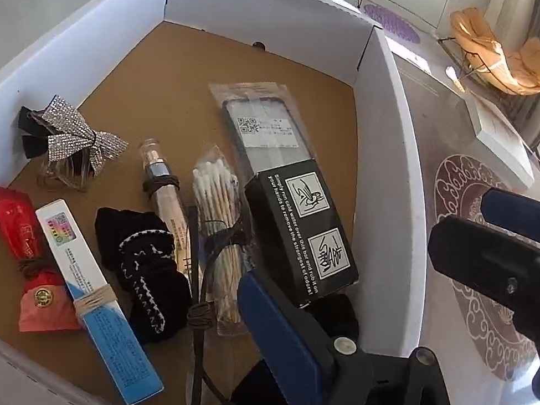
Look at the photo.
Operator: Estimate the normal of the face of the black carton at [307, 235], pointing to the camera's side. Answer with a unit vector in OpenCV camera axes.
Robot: (0.29, -0.45, -0.84)
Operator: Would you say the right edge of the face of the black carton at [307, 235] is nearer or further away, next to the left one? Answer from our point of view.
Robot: Further away
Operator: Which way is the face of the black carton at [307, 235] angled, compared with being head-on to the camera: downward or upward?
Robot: Up
